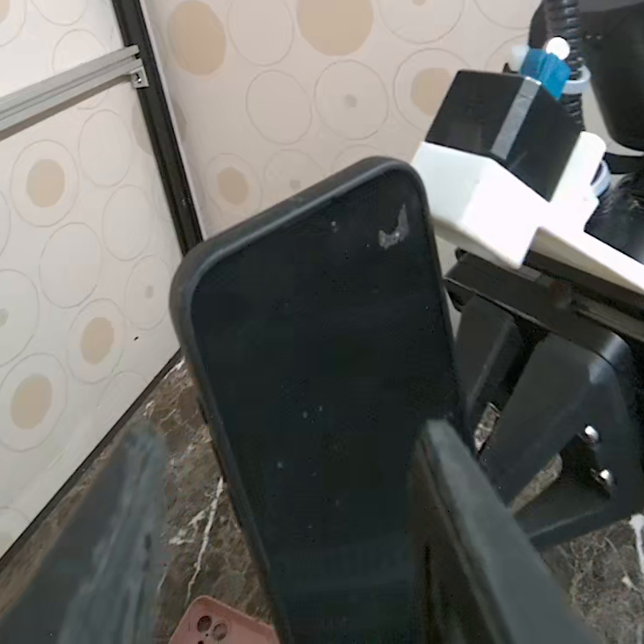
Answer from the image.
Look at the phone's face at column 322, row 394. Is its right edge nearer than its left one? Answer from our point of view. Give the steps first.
Normal (right, down, forward): (0.51, 0.39, -0.77)
Result: nope

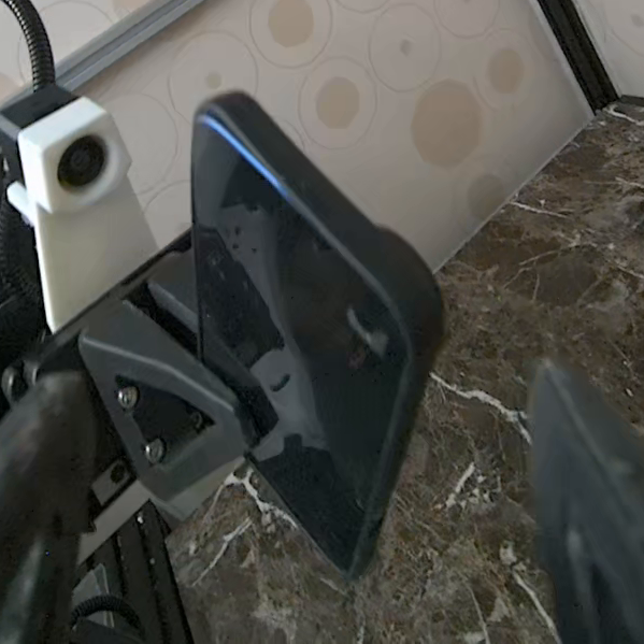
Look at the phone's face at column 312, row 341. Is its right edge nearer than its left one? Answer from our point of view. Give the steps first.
Normal (right, down, forward): (-0.71, 0.57, -0.42)
Result: yep

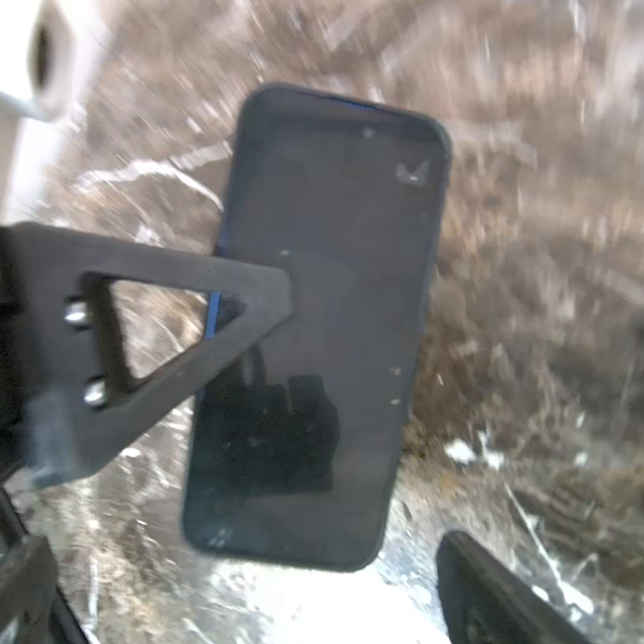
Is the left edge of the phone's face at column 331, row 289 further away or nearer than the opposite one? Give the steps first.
Normal (right, down, forward): (0.20, 0.01, -0.98)
Result: nearer

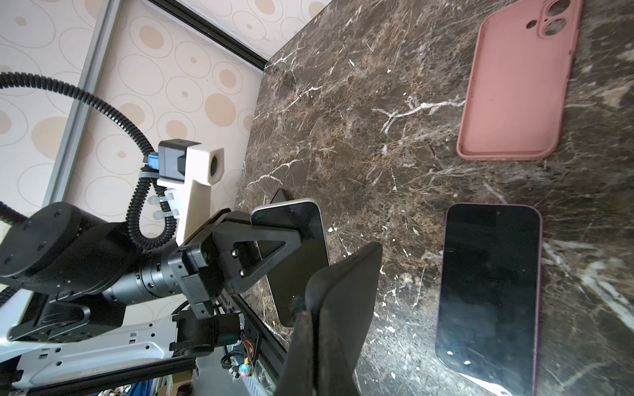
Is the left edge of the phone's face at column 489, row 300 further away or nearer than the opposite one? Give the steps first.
Normal (right, down, forward): (-0.77, -0.17, -0.62)
Result: further away

